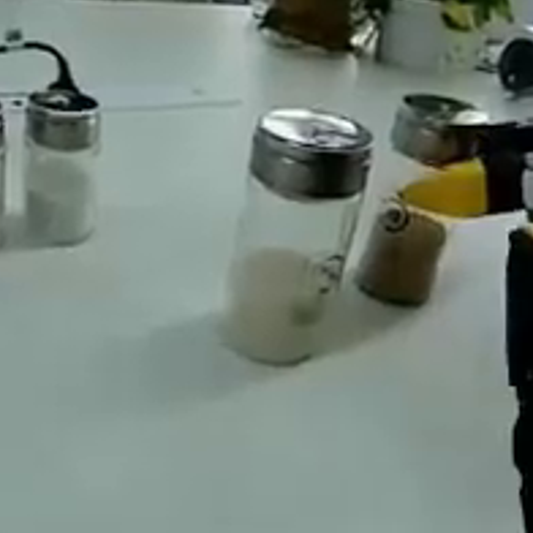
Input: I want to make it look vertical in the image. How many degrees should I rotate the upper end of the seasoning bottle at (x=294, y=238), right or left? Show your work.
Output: Ends: upper (x=321, y=111); lower (x=263, y=362)
Result: Turn it 13 deg left
